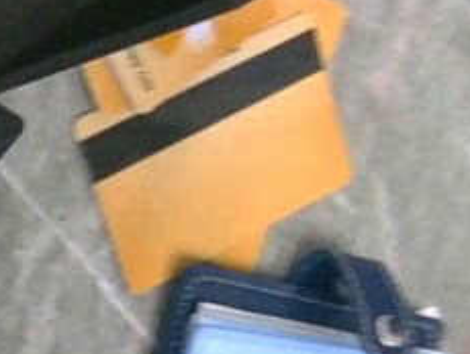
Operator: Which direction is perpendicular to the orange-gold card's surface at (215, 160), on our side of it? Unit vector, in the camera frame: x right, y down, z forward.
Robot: (0.63, -0.01, -0.78)
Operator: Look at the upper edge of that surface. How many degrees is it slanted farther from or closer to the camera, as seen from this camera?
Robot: Farther from the camera by 2°.
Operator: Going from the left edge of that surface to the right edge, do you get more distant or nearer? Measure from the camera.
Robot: More distant.
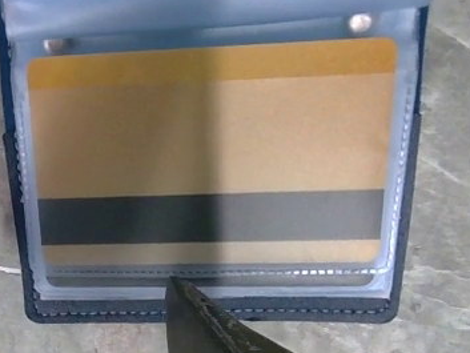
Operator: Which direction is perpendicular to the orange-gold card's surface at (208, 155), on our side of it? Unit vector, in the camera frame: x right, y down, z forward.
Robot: (0.10, 0.25, -0.96)
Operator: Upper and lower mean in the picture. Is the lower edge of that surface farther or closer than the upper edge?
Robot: Farther.
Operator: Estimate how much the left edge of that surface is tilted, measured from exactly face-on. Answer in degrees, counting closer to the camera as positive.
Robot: 4
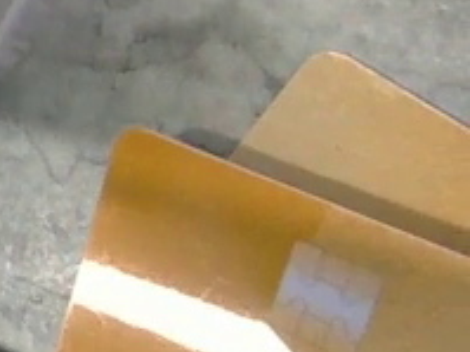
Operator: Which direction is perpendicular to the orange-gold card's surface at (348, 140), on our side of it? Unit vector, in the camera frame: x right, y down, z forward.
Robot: (-0.49, 0.08, -0.87)
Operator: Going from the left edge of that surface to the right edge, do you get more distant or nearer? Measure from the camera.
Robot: Nearer.
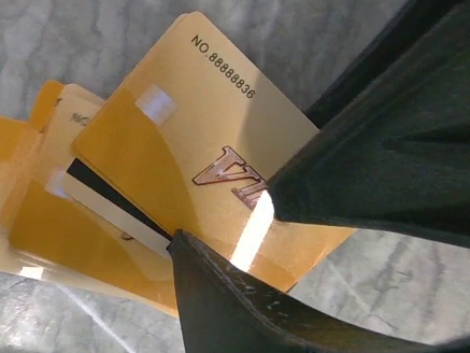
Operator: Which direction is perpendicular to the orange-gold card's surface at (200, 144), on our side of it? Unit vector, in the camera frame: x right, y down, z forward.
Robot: (0.27, 0.21, -0.94)
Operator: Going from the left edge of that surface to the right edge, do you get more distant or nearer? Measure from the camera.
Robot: More distant.
